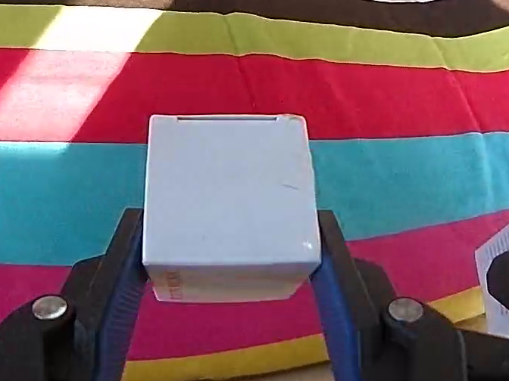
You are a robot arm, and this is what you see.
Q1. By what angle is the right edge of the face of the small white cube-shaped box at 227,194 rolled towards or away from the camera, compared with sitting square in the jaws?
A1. 3° away

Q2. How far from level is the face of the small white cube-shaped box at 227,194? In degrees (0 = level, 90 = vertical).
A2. 15°

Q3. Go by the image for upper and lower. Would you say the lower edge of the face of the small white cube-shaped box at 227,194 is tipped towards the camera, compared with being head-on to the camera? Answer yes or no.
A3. yes

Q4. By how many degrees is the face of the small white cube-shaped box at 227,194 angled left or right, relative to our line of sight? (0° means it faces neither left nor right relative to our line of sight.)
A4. 4° right

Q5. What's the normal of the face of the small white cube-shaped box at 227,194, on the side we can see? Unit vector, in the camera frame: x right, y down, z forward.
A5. x=0.11, y=-0.36, z=-0.92

